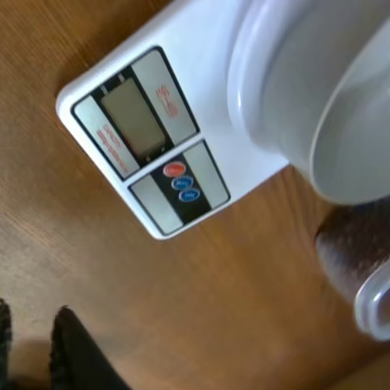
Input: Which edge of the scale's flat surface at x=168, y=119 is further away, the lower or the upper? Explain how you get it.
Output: Normal (right, down, forward): x=0.47, y=0.62, z=-0.63
Result: lower
